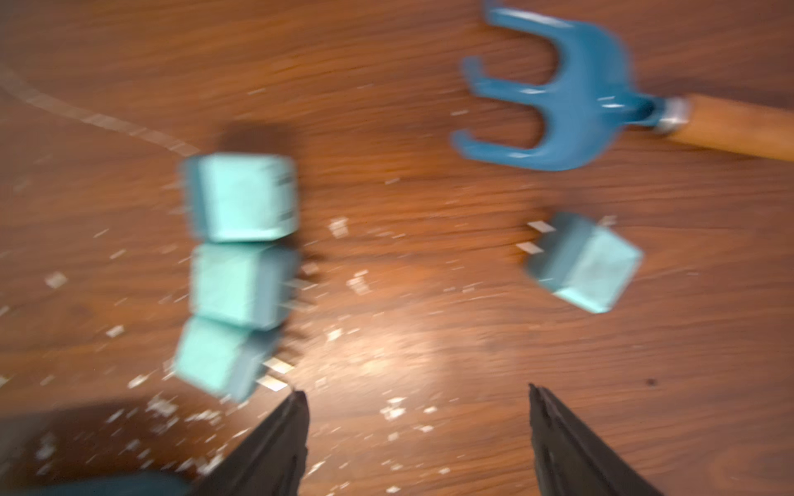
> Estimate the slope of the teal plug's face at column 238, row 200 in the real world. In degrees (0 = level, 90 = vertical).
2 deg.
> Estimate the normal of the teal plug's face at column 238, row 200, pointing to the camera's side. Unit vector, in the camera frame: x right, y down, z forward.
x=0.01, y=0.20, z=-0.98
